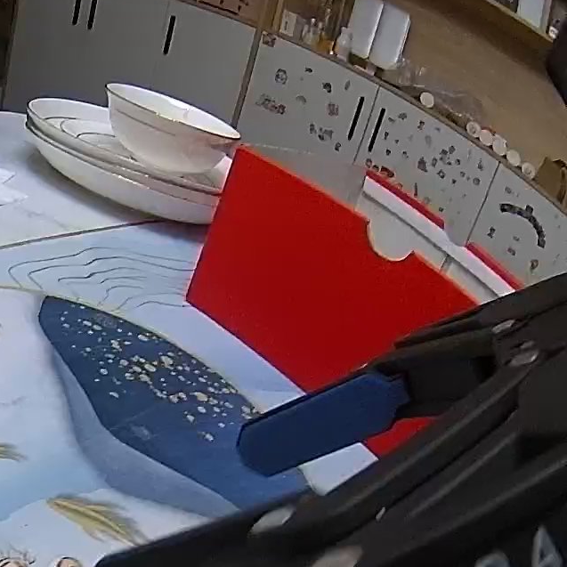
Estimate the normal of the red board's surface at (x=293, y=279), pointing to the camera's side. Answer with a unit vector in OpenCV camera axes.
(-0.38, 0.13, -0.91)
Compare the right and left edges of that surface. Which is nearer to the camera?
the right edge
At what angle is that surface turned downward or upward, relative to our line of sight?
8 degrees downward
